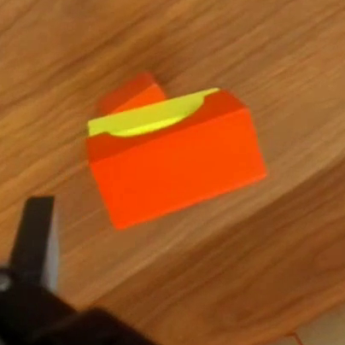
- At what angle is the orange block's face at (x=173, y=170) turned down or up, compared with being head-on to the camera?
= 18° down
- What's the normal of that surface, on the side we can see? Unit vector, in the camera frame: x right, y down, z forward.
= (0.09, 0.31, -0.95)
